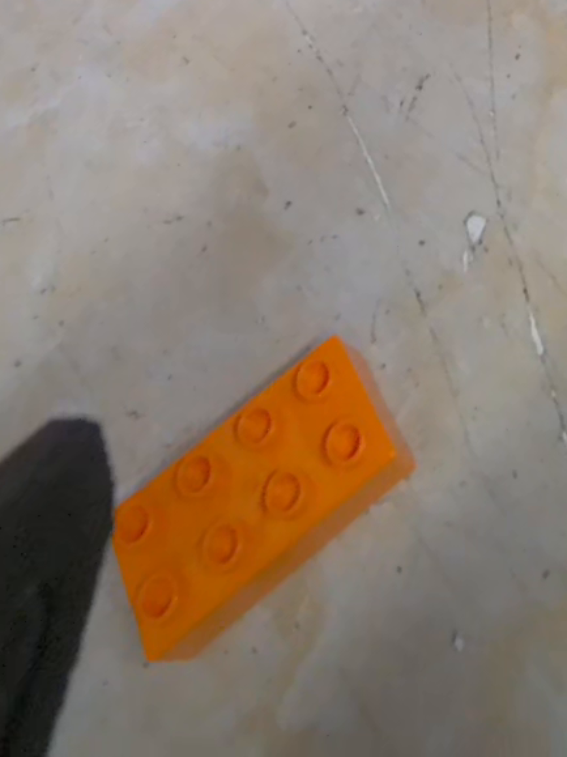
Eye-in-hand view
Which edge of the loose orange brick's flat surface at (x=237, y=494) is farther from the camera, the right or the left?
left
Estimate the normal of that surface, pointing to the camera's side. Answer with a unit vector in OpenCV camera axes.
x=-0.39, y=-0.18, z=-0.90
